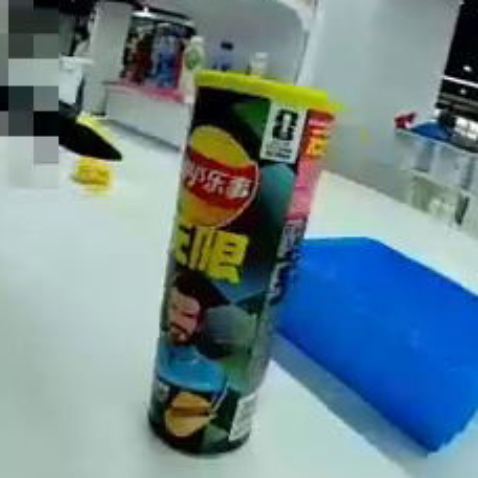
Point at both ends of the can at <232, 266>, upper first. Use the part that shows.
<274, 80> and <193, 453>
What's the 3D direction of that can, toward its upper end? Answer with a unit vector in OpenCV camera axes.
x=0.20, y=-0.92, z=-0.33
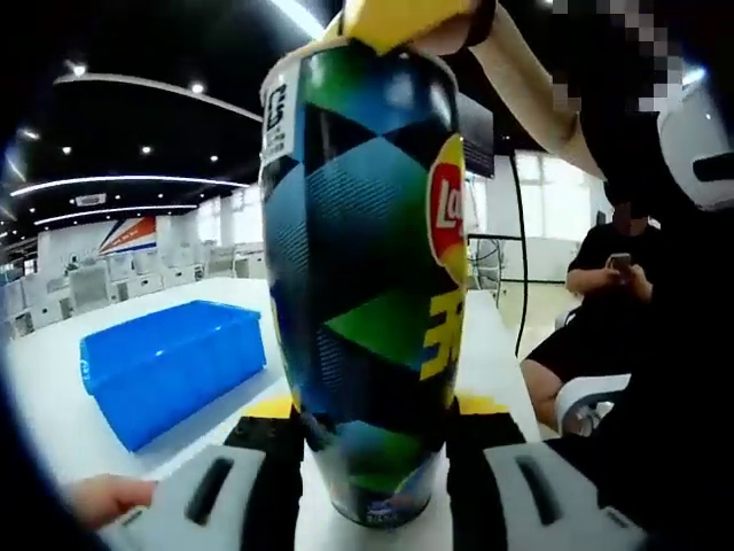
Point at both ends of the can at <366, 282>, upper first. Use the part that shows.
<355, 37> and <385, 527>
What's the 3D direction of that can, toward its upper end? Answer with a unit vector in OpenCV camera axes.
x=-0.06, y=-0.98, z=-0.20
